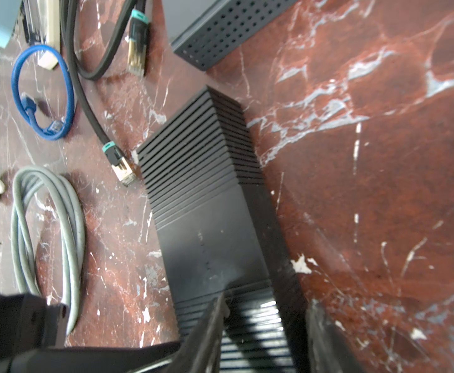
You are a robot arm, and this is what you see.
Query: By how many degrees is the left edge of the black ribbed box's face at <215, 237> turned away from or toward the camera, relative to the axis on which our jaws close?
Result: away by 28 degrees
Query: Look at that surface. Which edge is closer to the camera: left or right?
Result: right
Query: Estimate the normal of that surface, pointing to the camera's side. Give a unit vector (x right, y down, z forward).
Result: (-0.60, -0.02, -0.80)
